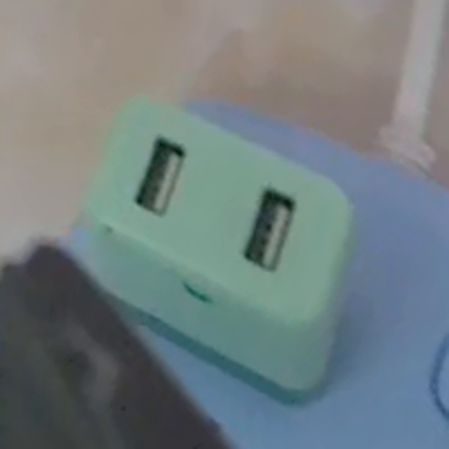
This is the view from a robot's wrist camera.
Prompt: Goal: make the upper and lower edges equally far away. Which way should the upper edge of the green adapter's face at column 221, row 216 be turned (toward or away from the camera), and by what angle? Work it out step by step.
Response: Normal (right, down, forward): (0.02, -0.31, -0.95)
Result: Turn it 18 degrees toward the camera

